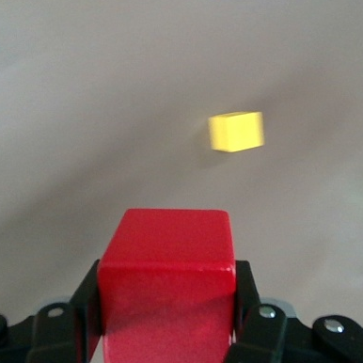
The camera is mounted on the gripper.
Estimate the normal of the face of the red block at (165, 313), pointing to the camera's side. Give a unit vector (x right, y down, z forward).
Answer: (-0.03, 0.25, -0.97)
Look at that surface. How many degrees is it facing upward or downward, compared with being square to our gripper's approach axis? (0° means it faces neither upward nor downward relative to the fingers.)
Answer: Down by 3°.
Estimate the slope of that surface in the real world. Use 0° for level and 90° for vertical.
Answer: 30°.
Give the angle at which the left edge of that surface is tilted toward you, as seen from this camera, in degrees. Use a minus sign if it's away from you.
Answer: -4
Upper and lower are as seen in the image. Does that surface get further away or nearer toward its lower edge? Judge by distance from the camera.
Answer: Further away.
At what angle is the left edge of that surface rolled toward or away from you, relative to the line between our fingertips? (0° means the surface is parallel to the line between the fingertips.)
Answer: 0°.
